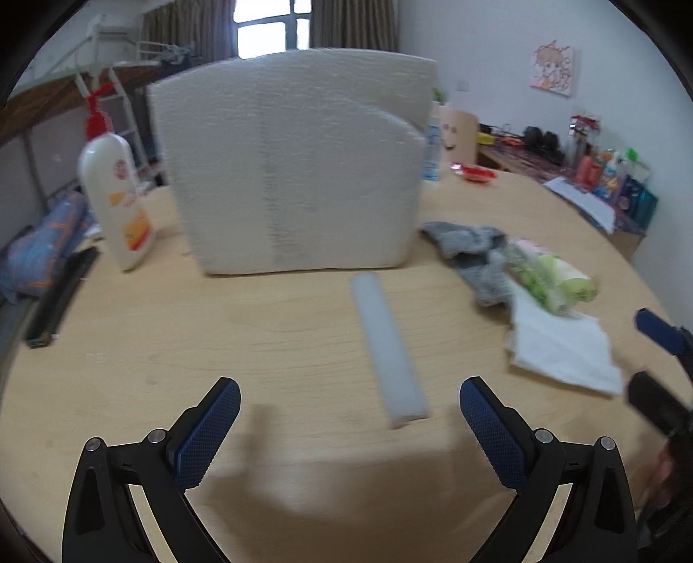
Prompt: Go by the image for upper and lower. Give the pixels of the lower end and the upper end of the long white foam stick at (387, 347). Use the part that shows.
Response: (412, 423) and (360, 272)

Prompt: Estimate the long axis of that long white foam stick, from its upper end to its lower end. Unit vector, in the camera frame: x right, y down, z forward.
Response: x=0.20, y=0.66, z=-0.72

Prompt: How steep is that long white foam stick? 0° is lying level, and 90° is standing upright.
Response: 0°.

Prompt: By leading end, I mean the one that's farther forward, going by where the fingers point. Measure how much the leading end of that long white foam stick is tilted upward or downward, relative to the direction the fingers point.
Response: Upward by 31°.

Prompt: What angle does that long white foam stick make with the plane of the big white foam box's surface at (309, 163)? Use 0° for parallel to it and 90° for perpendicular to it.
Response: 83°.

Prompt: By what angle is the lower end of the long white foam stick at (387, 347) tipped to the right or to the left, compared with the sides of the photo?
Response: To the right by 19°.

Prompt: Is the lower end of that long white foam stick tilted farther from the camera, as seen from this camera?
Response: Nope.

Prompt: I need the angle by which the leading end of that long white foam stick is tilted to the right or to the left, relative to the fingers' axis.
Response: To the left by 13°.

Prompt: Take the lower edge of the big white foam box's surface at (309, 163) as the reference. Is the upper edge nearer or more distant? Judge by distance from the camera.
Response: Nearer.

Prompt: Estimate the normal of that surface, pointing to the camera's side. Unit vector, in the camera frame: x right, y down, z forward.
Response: x=0.08, y=0.68, z=-0.73

